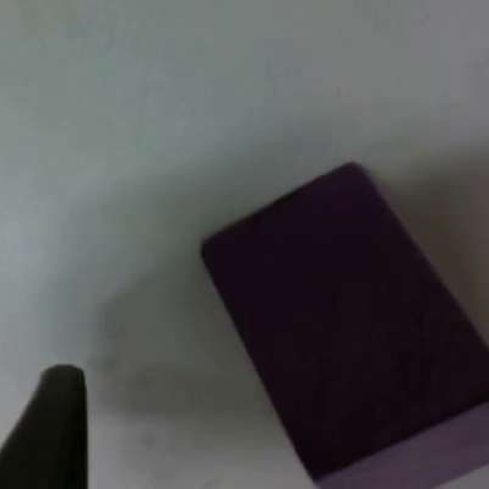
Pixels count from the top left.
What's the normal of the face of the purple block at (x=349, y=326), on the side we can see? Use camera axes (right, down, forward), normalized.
[-0.27, -0.42, -0.87]
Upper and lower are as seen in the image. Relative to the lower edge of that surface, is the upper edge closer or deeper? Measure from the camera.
Deeper.
